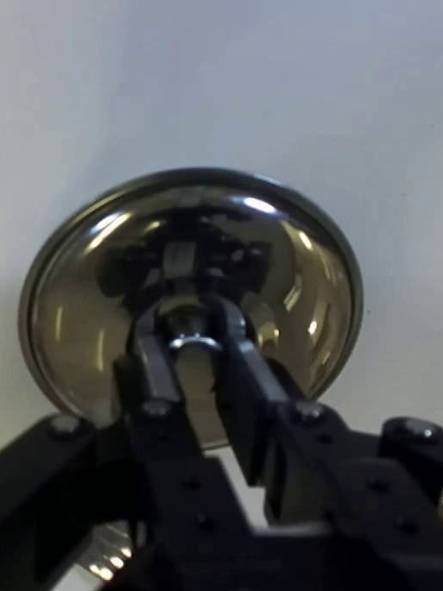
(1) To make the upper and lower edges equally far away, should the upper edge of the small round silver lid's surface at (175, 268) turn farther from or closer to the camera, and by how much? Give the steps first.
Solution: Normal (right, down, forward): (0.20, 0.34, -0.92)
Result: turn it 18 deg farther from the camera
